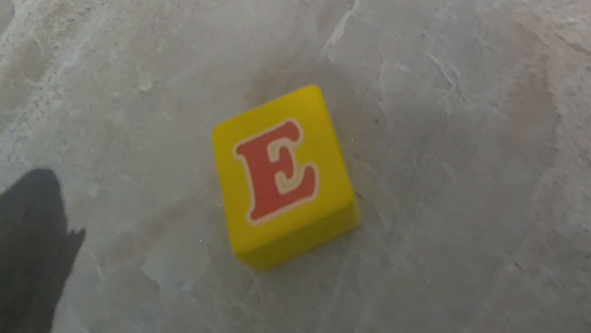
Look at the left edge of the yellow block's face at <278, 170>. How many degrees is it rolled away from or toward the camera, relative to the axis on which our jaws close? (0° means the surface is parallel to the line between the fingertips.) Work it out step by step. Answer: Normal (right, down, forward): (-0.17, -0.30, -0.94)
Line between the fingertips: (0.99, 0.02, -0.10)
Result: 5 degrees away from the camera
